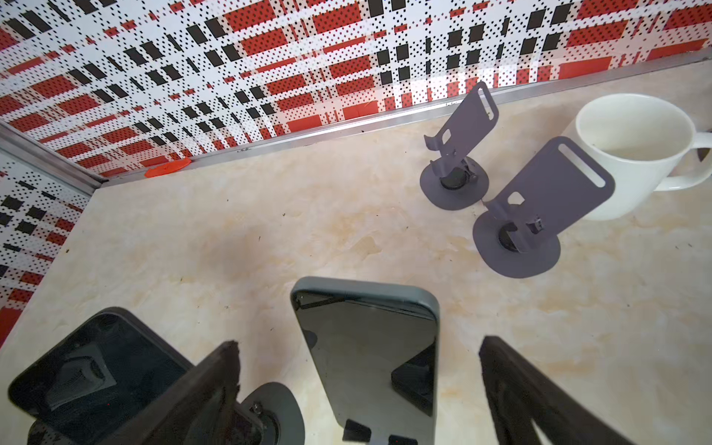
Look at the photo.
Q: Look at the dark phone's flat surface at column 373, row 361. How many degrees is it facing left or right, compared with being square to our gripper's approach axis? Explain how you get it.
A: Normal (right, down, forward): [-0.28, 0.55, -0.79]
Fingers: [0.01, -0.47, 0.88]
Result: 16 degrees left
